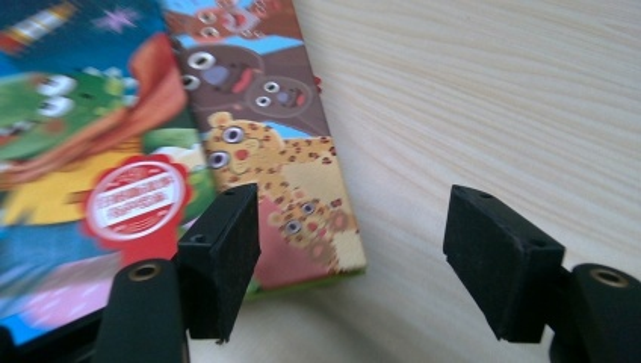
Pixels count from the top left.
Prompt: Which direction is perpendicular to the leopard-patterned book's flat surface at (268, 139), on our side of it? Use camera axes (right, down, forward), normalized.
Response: [0.01, -0.52, -0.85]

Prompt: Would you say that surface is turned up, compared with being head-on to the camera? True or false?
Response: True.

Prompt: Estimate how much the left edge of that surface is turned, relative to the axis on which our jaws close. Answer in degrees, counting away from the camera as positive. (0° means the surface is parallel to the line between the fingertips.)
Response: 0

